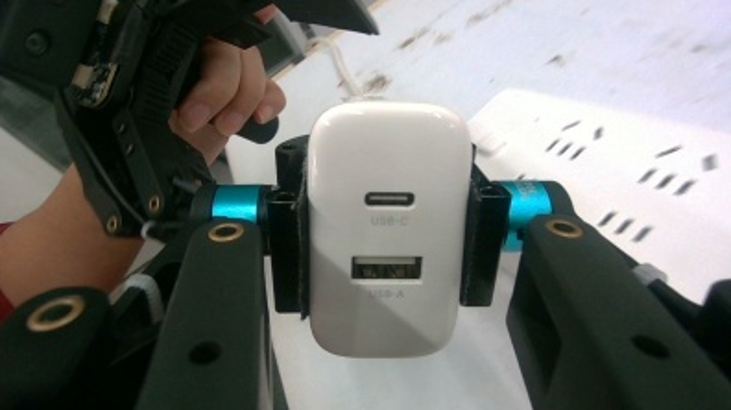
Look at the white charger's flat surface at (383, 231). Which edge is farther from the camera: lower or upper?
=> the lower edge
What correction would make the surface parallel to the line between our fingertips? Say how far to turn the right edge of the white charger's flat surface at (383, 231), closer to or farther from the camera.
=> turn it 2° farther from the camera
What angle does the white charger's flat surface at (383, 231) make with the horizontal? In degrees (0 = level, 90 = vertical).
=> 63°
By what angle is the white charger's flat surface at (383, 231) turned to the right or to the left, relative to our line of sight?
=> 5° to the right
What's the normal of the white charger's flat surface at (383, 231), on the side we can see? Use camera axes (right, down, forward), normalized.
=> [0.03, 0.24, -0.97]
